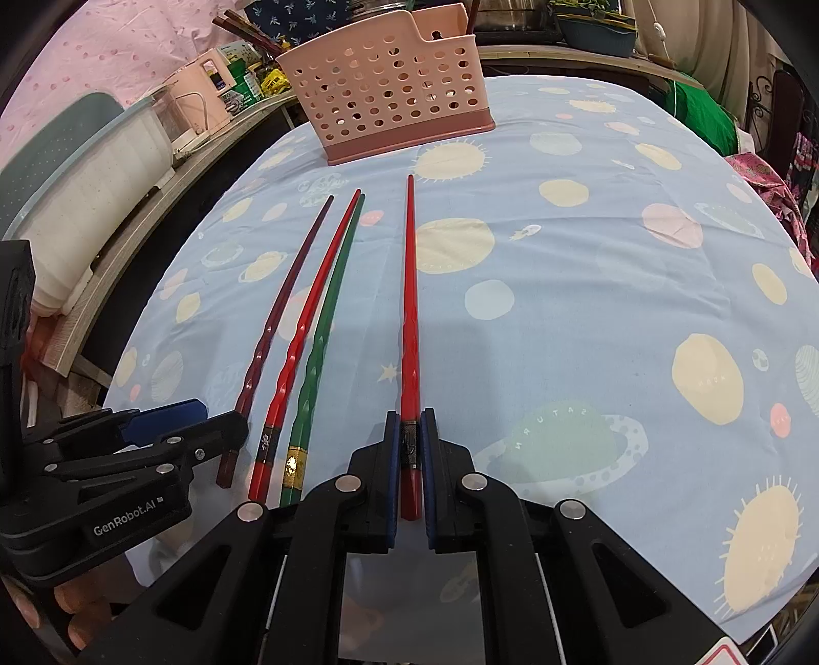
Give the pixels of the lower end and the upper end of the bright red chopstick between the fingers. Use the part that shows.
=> x=411, y=520 and x=410, y=175
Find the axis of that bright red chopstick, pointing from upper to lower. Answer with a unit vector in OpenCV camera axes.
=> [0.00, 0.80, -0.60]
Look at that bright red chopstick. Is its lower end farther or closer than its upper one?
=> Closer
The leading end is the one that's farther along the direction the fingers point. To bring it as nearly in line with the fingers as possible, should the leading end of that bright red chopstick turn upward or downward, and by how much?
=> Turn it 40 degrees down
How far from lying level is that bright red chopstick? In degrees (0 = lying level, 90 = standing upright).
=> 3 degrees
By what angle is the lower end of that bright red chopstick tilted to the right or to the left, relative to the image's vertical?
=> 0 degrees
